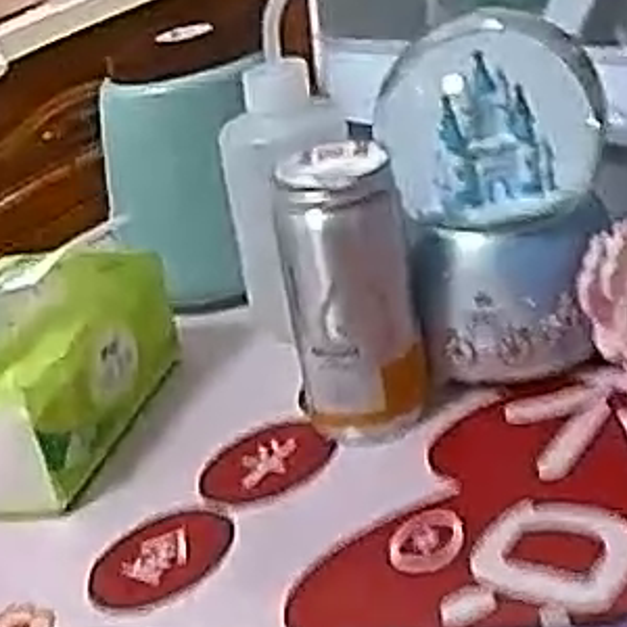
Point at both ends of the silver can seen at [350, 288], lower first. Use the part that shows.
[378, 433] and [327, 143]

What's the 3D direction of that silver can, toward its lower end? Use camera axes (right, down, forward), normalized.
[0.20, 0.93, 0.31]

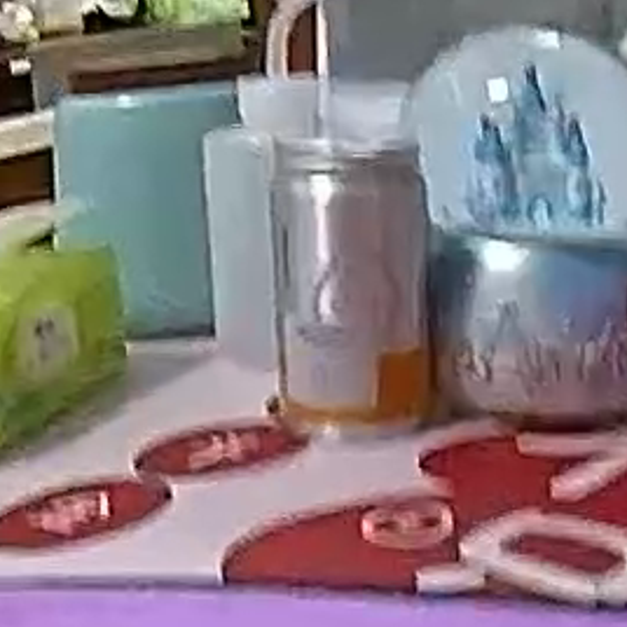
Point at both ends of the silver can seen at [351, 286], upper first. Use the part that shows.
[353, 138] and [349, 436]

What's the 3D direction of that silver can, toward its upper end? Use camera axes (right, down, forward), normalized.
[0.00, -0.99, -0.13]

